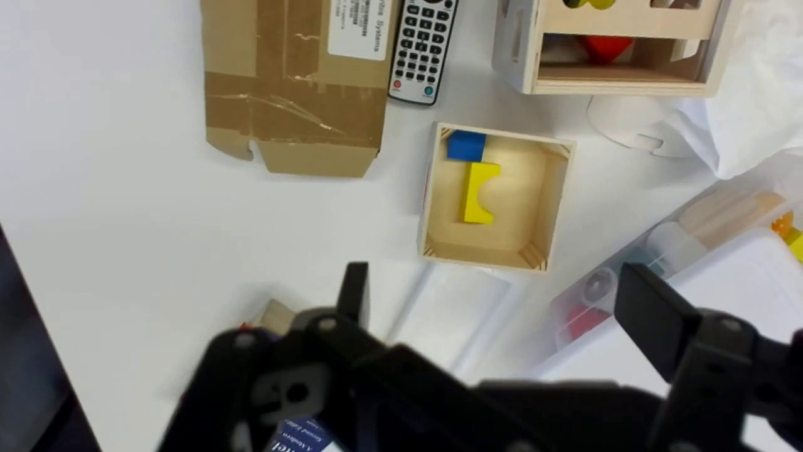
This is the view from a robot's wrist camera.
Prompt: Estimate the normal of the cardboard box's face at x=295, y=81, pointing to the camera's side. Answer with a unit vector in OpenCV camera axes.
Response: x=0.12, y=0.42, z=-0.90

